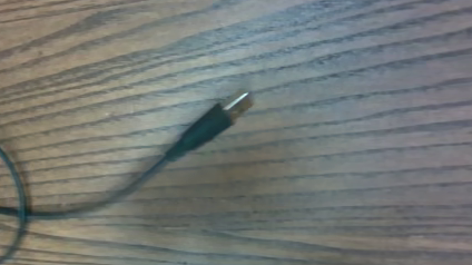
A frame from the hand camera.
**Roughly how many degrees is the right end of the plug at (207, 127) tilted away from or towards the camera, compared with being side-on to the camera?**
5 deg towards.

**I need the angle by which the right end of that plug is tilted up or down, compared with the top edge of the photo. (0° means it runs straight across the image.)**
37 deg up.

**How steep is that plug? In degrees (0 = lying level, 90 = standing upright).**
0 deg.

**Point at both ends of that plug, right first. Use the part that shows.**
(250, 94) and (167, 158)

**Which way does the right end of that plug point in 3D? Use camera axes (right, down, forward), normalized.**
[0.80, -0.60, -0.03]

